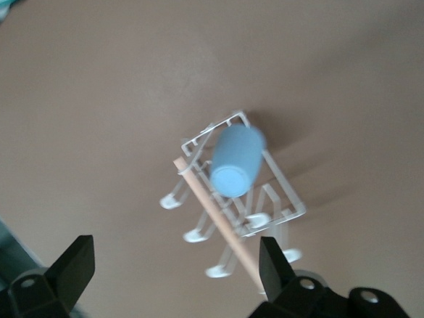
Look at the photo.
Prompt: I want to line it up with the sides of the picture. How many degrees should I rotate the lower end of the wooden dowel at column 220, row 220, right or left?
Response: Turn it left by 35 deg.

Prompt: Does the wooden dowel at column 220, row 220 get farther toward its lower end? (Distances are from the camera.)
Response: Yes.

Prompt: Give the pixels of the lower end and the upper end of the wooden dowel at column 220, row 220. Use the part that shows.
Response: column 269, row 289 and column 176, row 158

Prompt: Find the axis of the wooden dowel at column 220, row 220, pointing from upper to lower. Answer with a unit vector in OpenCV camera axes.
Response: (0.54, 0.80, 0.25)

